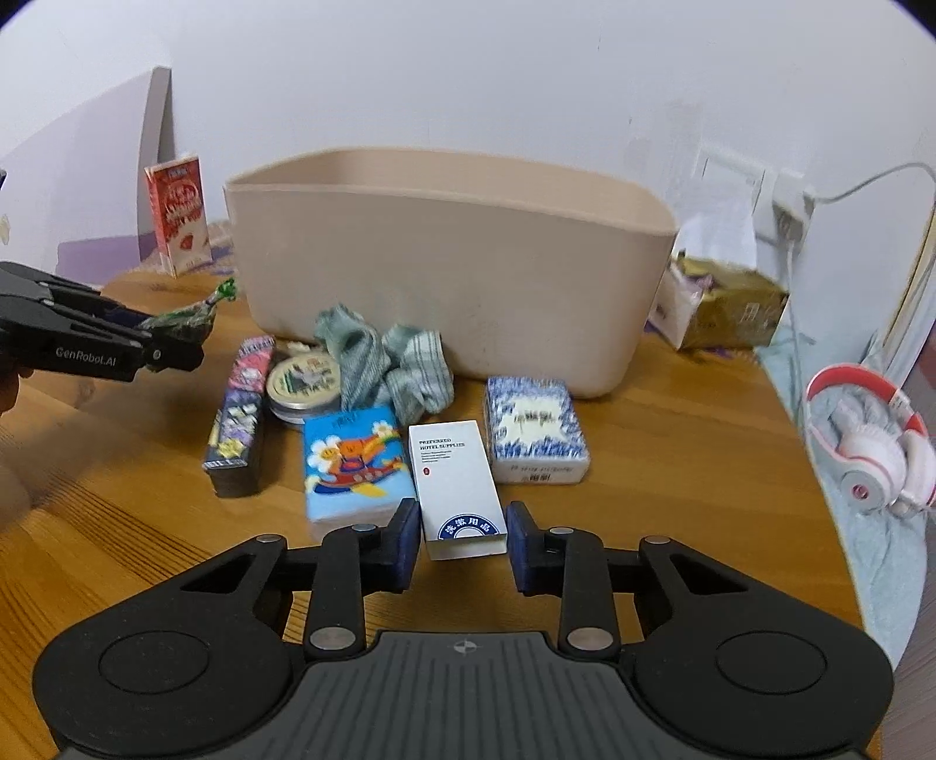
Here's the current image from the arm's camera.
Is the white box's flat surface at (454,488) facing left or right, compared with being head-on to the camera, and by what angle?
2 degrees right
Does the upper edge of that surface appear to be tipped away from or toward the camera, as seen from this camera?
away from the camera
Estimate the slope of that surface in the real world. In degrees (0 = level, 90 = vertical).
4 degrees
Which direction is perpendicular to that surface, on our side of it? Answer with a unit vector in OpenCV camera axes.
x=0.06, y=-0.77, z=-0.64
